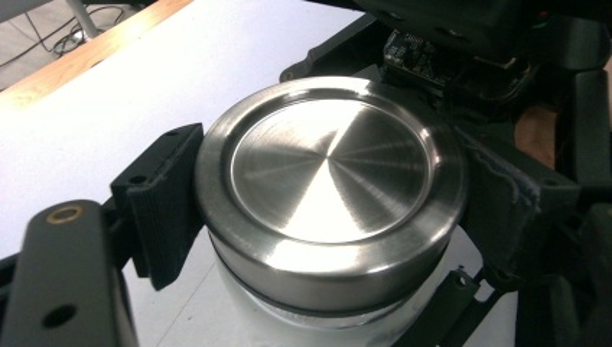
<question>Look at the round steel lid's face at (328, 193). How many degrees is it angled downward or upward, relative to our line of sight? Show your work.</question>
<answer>Normal (right, down, forward): x=-0.04, y=-0.59, z=-0.80
Result: 33° up.</answer>
